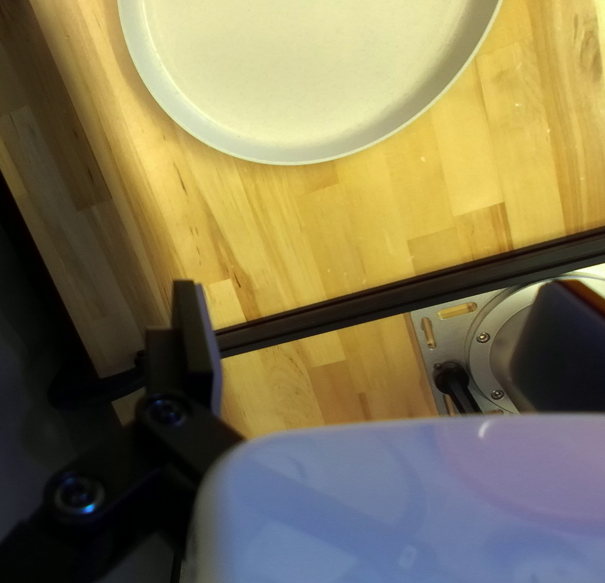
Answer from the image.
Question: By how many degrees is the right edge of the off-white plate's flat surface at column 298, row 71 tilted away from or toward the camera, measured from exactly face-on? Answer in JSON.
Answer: {"direction": "away", "degrees": 4}

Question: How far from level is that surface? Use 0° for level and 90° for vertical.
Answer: 1°

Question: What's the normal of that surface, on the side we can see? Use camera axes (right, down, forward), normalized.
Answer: [0.07, 0.39, -0.92]

